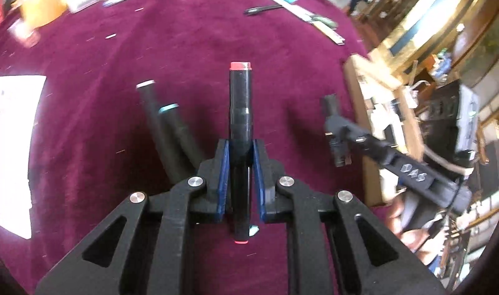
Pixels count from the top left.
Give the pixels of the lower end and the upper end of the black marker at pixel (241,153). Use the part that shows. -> (241,243) and (240,62)
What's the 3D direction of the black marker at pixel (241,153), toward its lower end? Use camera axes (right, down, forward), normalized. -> (0.01, 0.99, 0.13)
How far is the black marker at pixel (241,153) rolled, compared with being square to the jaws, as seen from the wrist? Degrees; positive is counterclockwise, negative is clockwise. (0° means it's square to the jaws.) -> 1
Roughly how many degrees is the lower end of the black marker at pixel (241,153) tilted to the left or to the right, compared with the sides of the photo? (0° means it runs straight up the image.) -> 0°
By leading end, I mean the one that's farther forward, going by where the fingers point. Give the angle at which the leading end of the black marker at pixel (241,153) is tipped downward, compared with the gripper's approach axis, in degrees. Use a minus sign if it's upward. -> -66
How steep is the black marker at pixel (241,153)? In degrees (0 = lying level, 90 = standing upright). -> 24°
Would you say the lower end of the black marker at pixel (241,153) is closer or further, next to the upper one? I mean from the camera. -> Further
